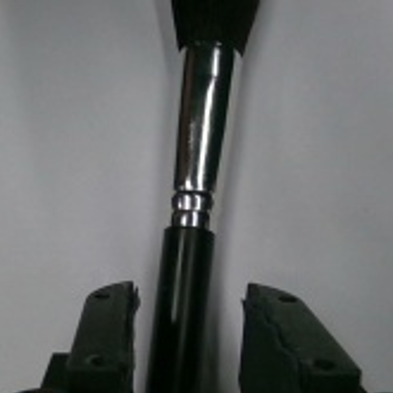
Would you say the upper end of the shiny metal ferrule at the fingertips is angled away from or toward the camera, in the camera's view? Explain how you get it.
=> Ends: upper 210,43; lower 190,226
Axis, lower to upper (right, down, forward): (0.09, -0.94, 0.32)
Result: away
